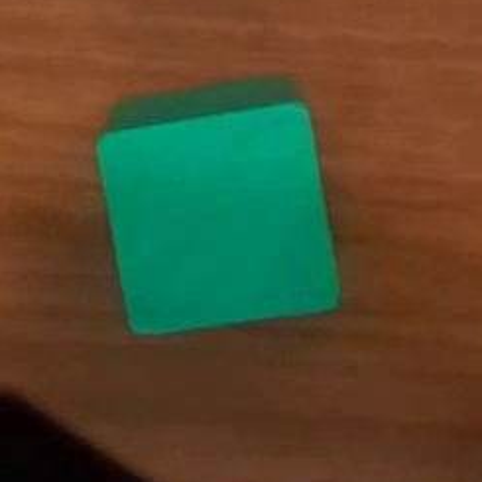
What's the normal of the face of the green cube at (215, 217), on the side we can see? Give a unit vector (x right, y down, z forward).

[0.00, 0.31, -0.95]

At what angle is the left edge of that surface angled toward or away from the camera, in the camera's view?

1° away

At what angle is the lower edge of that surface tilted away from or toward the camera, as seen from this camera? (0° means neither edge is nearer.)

17° away

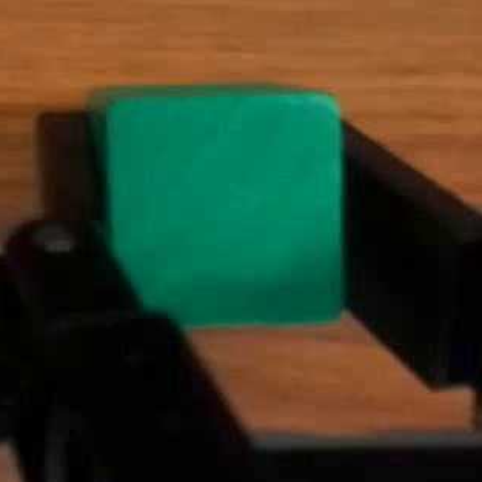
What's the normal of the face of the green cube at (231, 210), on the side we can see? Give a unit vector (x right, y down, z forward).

[0.23, 0.13, -0.96]

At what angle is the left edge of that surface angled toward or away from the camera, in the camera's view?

13° toward

